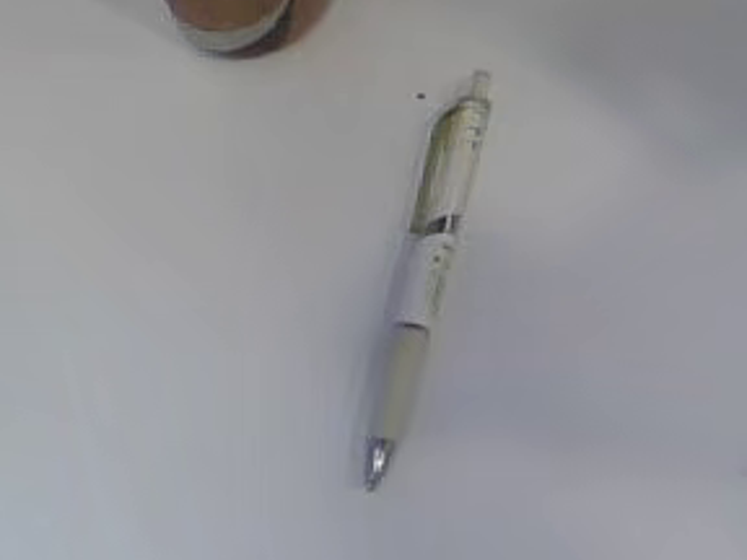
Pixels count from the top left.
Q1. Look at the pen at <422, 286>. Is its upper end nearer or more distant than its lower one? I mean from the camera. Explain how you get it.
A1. Ends: upper <476, 70>; lower <372, 489>
Axis, lower to upper (right, down, forward): (0.21, -0.90, 0.39)
Result: more distant

